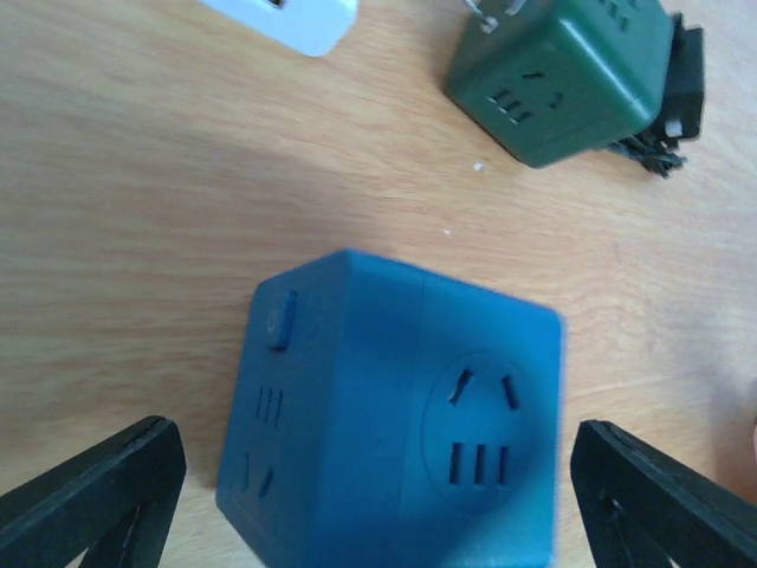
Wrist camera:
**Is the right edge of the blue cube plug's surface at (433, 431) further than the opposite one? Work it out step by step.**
Normal (right, down, forward): [0.52, -0.14, -0.84]
Result: yes

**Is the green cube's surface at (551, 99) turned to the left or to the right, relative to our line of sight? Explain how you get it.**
Normal (right, down, forward): [-0.34, 0.88, -0.35]
Result: to the left

